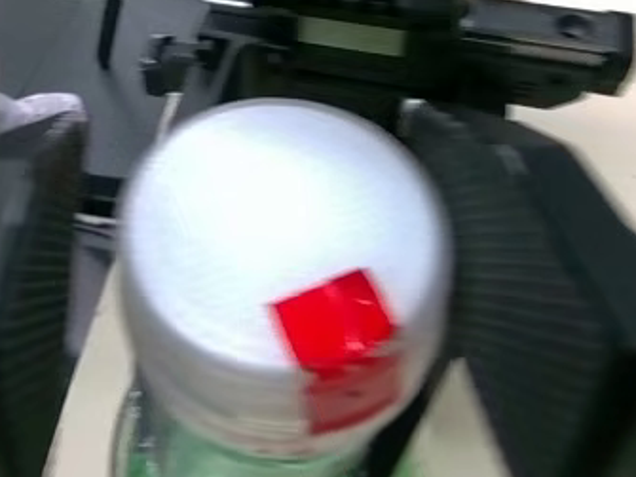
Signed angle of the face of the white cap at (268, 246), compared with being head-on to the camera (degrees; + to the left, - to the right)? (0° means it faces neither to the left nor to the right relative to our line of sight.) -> -2
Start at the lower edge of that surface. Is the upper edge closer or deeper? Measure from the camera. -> Deeper
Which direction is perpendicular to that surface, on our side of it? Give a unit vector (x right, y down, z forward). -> [0.08, -0.54, -0.84]
